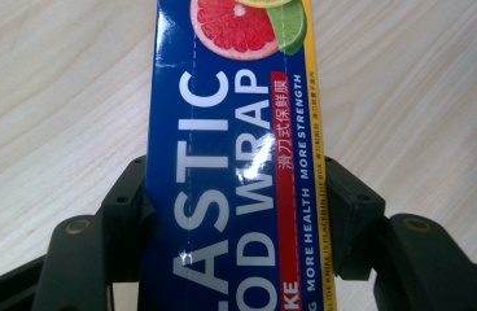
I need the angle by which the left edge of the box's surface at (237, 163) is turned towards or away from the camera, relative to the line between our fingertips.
1 deg towards the camera.
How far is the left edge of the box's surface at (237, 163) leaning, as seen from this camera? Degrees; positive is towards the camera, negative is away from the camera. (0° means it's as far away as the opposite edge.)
8
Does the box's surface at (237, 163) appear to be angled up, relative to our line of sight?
Yes.
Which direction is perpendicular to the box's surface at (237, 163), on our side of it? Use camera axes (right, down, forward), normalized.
(0.13, -0.28, -0.95)
